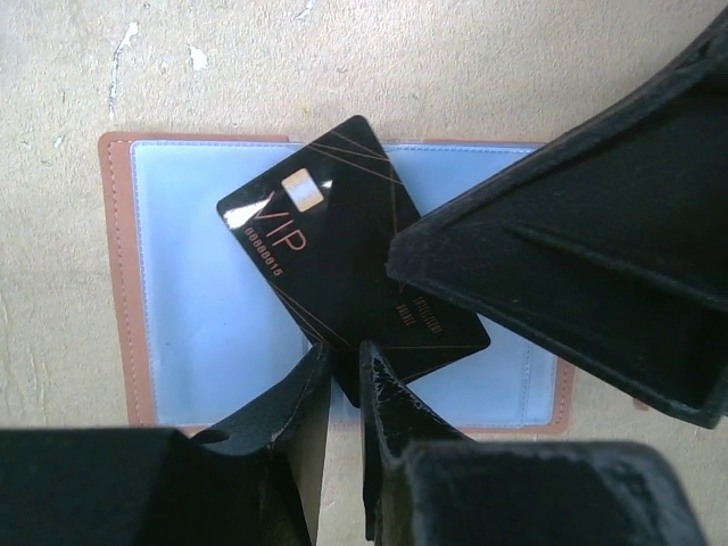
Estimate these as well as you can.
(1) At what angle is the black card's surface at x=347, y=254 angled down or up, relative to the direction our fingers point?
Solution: 35° up.
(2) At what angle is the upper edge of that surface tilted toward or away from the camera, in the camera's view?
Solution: 10° toward.
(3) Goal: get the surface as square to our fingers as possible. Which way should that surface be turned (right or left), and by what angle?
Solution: 0°.
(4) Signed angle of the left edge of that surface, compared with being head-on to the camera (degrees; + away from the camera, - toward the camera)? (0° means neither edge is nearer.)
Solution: 2
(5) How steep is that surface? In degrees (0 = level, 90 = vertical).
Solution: 2°.
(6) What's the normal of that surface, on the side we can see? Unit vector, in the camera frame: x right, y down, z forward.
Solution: [0.00, 0.22, -0.98]
